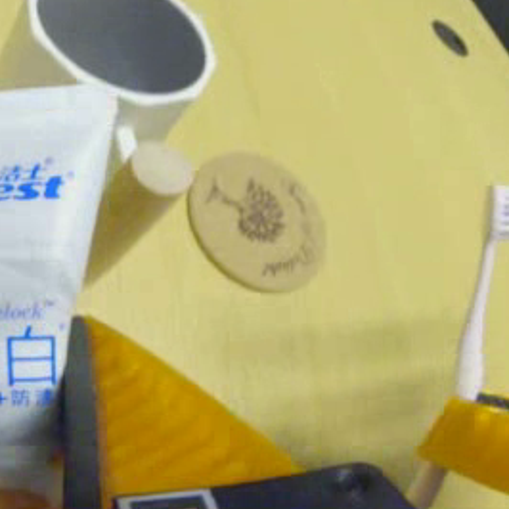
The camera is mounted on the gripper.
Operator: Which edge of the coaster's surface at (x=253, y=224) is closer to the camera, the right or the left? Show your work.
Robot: Normal (right, down, forward): (0.58, -0.37, -0.72)
Result: the left edge
